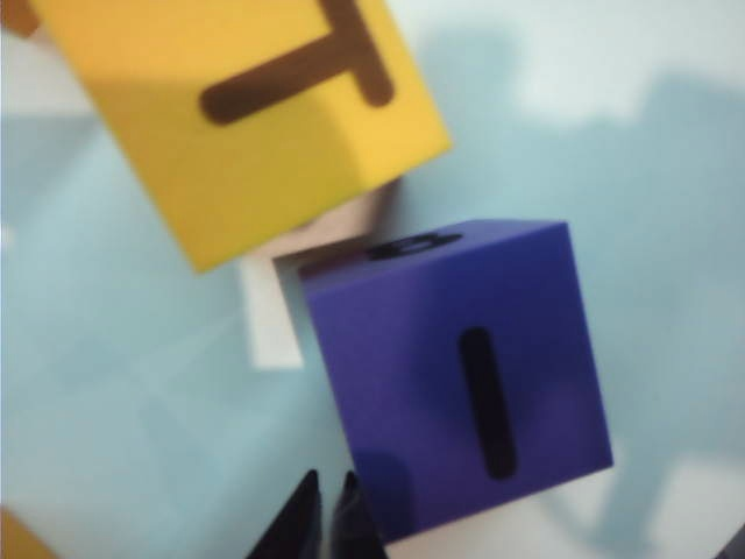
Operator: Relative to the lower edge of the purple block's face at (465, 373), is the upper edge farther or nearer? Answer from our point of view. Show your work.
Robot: Normal (right, down, forward): (0.12, 0.15, -0.98)
Result: nearer
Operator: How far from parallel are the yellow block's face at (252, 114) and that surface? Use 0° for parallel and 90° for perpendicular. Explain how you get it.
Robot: Normal (right, down, forward): (0.13, 0.15, -0.98)
Other normal: (0.12, 0.15, -0.98)
Result: 1 degree
